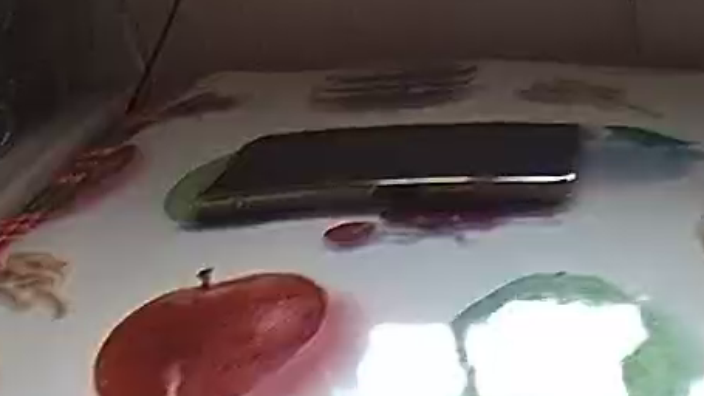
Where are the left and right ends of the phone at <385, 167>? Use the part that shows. <192, 189> and <579, 162>
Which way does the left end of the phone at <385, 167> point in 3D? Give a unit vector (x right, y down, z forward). [-0.97, 0.02, 0.25]
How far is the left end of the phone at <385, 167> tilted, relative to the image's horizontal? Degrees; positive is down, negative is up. 4
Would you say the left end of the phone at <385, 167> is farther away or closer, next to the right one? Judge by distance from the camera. farther away
